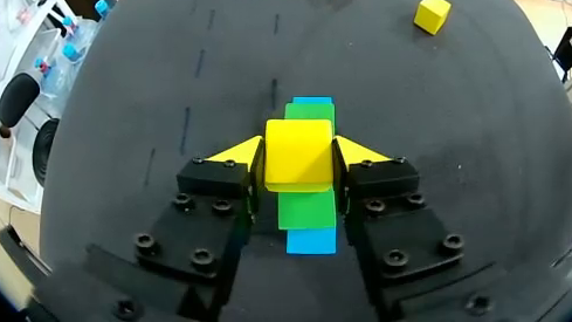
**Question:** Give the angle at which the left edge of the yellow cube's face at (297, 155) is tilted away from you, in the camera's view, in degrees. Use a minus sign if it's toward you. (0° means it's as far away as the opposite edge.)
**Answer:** 3

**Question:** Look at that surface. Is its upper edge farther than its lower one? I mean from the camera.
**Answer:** yes

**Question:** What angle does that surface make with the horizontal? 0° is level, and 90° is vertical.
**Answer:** 5 deg

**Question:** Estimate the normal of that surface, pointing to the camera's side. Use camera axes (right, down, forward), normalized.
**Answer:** [-0.09, -0.15, -0.98]

